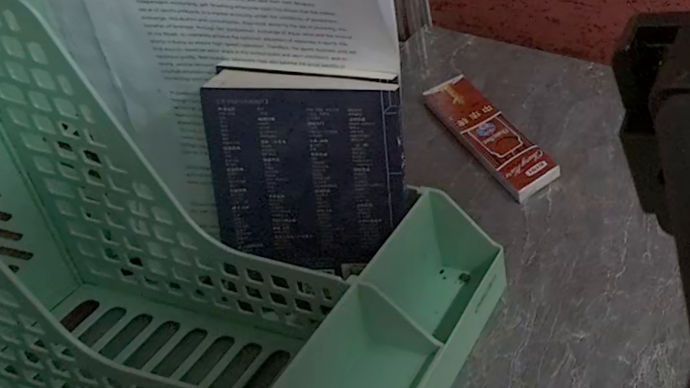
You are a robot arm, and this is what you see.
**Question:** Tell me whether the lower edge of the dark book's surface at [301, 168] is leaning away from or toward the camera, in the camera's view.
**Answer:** away from the camera

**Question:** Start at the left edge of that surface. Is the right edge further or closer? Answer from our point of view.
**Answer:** closer

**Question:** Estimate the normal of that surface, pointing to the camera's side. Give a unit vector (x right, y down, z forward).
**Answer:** (-0.34, 0.55, -0.76)

